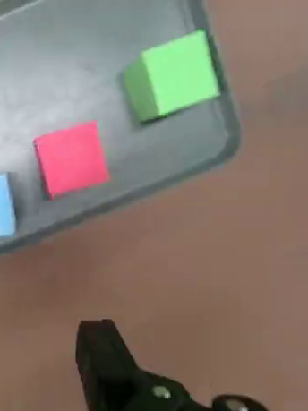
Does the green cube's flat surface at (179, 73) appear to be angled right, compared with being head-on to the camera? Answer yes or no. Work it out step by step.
Normal (right, down, forward): (0.36, 0.12, -0.93)
Result: yes
